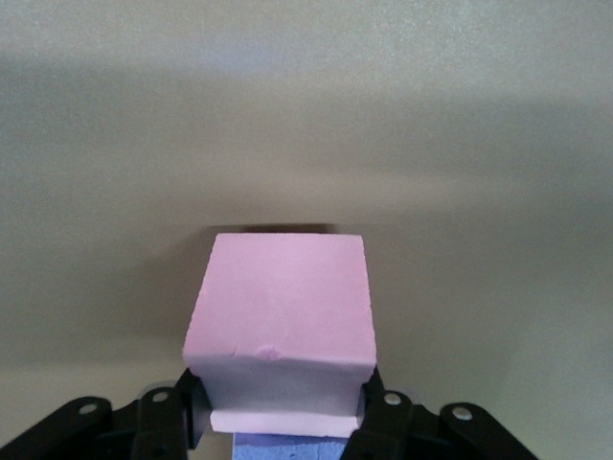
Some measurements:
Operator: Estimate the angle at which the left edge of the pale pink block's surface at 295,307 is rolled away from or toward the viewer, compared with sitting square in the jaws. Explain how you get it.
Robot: Normal (right, down, forward): [0.02, -0.71, -0.71]
Line between the fingertips: [1.00, -0.02, -0.01]
Result: 2 degrees toward
